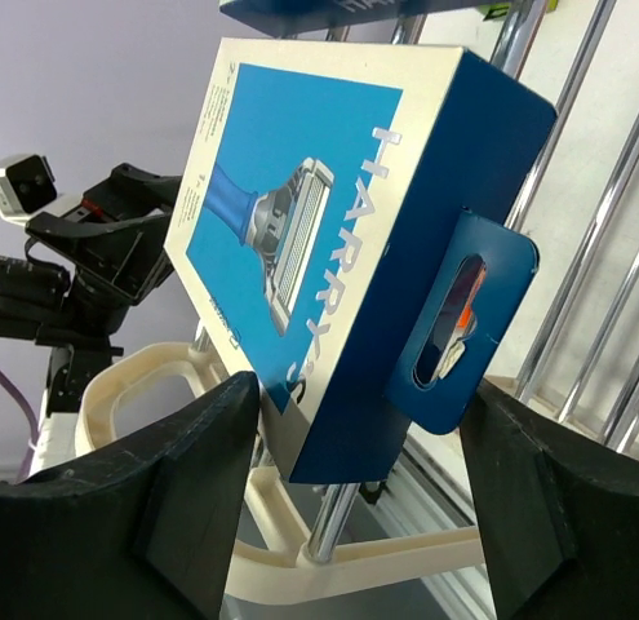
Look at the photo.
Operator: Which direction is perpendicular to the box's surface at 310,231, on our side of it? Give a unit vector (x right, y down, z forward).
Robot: x=-0.84, y=-0.14, z=-0.52
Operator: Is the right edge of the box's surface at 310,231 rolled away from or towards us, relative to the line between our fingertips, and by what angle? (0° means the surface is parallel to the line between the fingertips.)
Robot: 54 degrees towards us.
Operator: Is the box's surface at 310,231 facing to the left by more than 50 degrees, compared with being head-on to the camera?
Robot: Yes.
